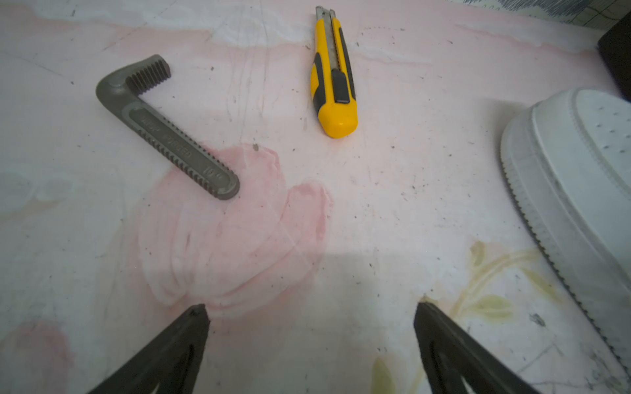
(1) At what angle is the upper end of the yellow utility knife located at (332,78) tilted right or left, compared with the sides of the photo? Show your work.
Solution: Ends: upper (325,4); lower (339,138)
Result: left by 6 degrees
